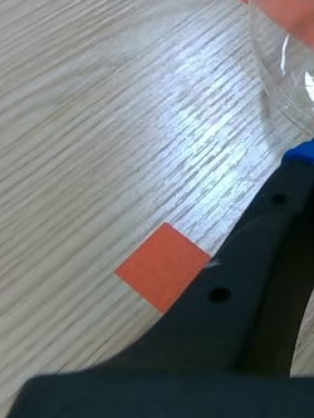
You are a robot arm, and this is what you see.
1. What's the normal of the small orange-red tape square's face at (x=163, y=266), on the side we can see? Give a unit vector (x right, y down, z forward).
x=-0.24, y=-0.39, z=-0.89
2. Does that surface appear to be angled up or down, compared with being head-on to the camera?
Up
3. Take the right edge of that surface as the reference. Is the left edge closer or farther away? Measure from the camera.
Farther away
